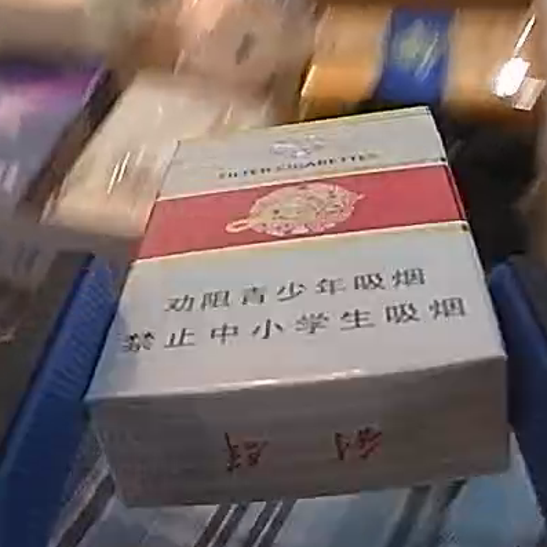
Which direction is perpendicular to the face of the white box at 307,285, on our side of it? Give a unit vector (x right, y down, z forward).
[-0.15, -0.82, -0.56]
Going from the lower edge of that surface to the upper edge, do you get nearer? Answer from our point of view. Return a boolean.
false
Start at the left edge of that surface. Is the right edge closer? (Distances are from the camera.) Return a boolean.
true
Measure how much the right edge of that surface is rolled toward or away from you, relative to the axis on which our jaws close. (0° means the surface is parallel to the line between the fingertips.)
8 degrees toward me
